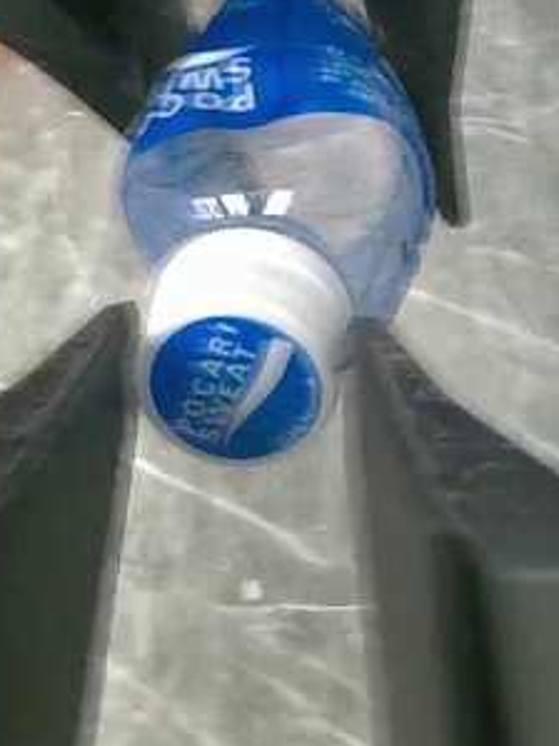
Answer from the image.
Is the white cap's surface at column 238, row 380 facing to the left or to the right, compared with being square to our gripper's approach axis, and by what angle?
7° left

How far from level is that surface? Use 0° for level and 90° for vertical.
55°

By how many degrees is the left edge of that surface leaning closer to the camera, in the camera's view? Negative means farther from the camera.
-11

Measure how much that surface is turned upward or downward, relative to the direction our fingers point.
28° up

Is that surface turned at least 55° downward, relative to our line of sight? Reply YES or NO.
NO

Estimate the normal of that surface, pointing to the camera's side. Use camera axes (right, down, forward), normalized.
x=-0.12, y=0.52, z=-0.85

